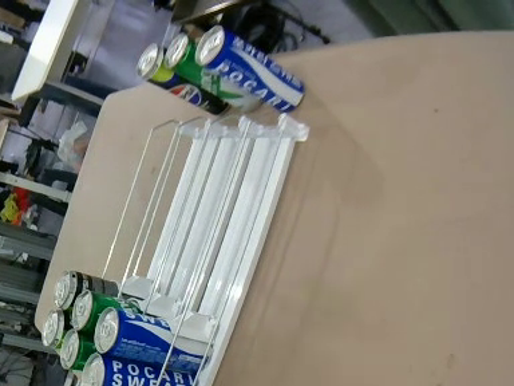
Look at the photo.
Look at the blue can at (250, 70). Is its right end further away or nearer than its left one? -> further away
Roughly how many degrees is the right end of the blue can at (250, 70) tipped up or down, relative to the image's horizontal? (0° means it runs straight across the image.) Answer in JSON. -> {"direction": "down", "degrees": 31}
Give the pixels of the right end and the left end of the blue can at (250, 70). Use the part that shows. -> (300, 101) and (200, 41)
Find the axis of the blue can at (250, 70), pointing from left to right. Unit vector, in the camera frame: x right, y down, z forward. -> x=0.72, y=0.35, z=0.60
